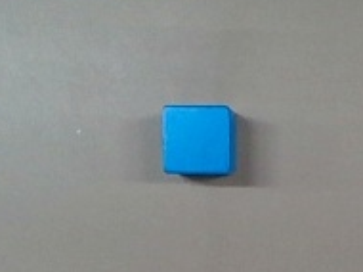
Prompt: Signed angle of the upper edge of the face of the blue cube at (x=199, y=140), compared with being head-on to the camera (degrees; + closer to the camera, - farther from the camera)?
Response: -3

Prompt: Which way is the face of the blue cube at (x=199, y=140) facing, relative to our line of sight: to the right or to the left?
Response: To the left.

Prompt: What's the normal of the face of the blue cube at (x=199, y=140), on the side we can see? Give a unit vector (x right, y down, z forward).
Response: x=-0.17, y=-0.05, z=-0.98

